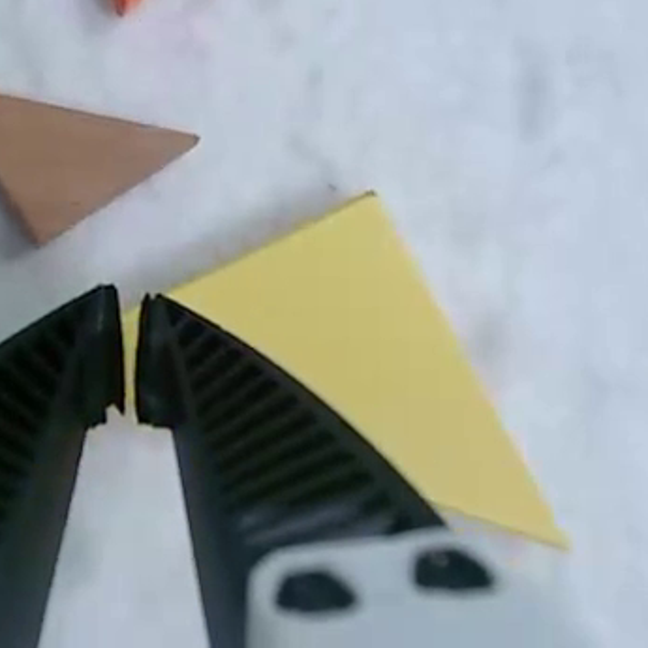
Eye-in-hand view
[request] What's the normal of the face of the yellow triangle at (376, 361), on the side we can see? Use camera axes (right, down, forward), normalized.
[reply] x=0.26, y=-0.06, z=-0.96
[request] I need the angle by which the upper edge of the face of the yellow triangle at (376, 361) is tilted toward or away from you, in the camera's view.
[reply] 1° away from me
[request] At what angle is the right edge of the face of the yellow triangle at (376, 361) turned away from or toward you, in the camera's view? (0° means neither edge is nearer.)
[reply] 18° away from me
